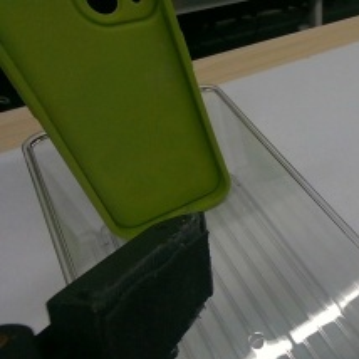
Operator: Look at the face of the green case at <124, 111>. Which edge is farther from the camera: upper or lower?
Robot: The lower edge
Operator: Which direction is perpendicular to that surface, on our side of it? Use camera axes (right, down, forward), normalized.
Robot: (0.24, 0.43, -0.87)
